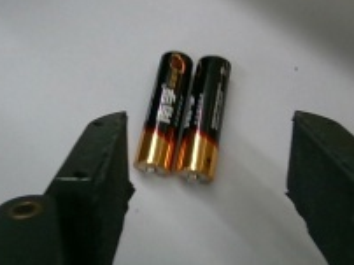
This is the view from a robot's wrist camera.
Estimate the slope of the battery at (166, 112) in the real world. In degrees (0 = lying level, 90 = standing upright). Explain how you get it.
Ends: lower (153, 173); upper (179, 52)
Axis, upper to lower (right, down, forward): (-0.19, 0.93, -0.33)
Up: (-0.14, -0.42, -0.90)
Result: 4°
